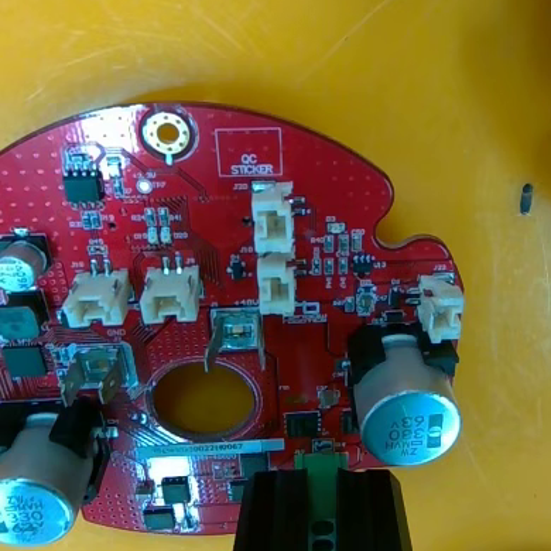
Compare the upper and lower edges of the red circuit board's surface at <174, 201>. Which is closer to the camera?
The upper edge
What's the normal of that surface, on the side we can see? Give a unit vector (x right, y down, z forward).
(-0.02, 0.50, -0.87)
